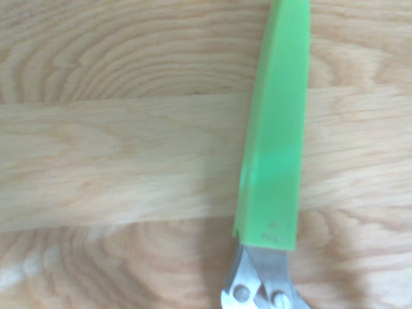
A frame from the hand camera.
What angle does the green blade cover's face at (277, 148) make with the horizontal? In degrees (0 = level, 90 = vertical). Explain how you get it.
Normal (right, down, forward): x=0.05, y=-0.09, z=-0.99
Up: x=0.04, y=-0.07, z=-1.00
Result: 2°

